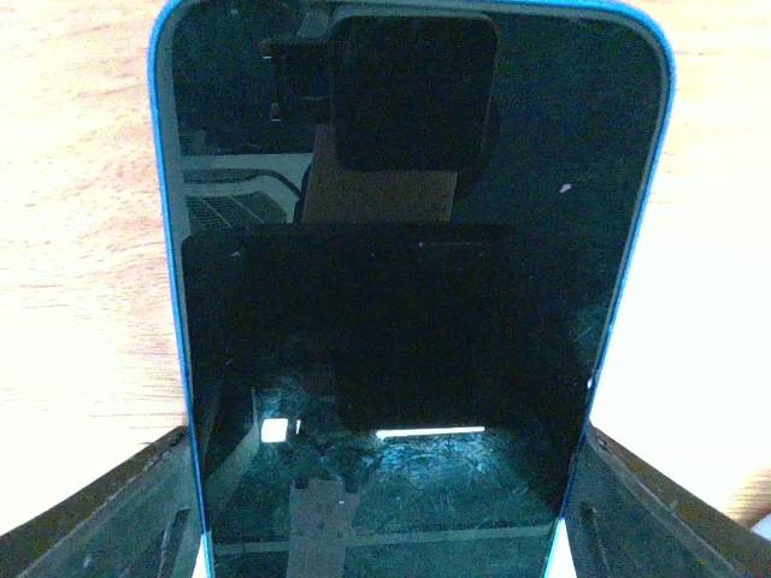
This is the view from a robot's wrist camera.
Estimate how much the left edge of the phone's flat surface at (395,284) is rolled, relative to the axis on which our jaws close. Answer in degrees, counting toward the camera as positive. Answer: 2
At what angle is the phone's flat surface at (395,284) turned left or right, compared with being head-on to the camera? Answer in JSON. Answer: {"direction": "right", "degrees": 3}
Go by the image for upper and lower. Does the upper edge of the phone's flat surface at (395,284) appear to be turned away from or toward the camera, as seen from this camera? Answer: Toward.
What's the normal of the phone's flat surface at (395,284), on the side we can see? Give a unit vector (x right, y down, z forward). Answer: (0.03, 0.35, -0.94)
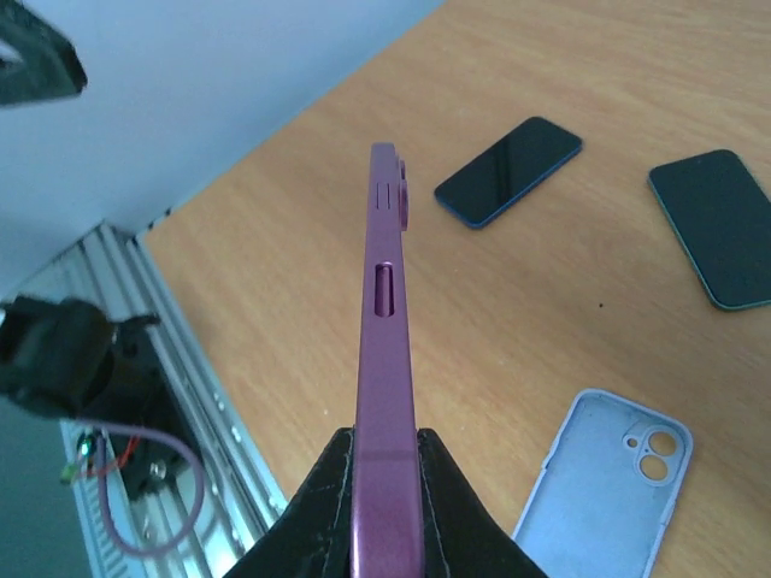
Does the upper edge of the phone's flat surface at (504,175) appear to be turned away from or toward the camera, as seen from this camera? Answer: Away.
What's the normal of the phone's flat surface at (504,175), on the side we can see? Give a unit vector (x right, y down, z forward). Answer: (-0.29, -0.51, -0.81)
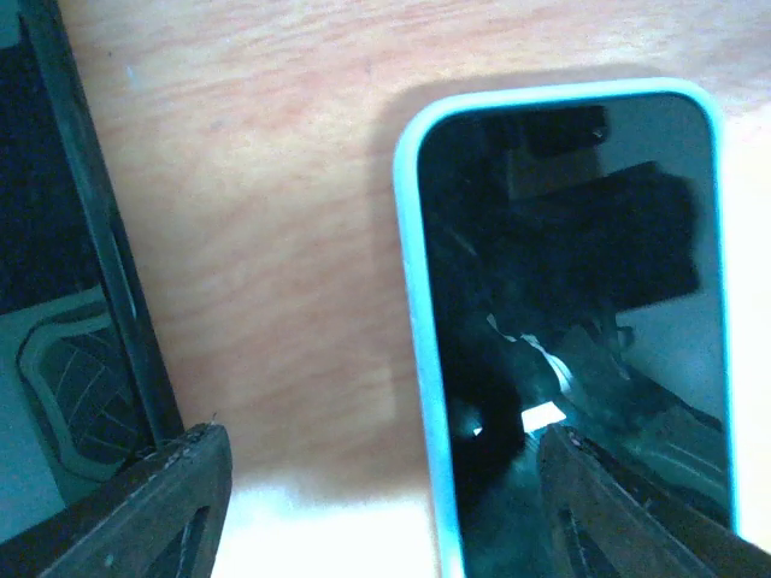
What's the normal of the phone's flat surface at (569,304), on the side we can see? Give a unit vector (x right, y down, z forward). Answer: (0.17, 0.11, -0.98)
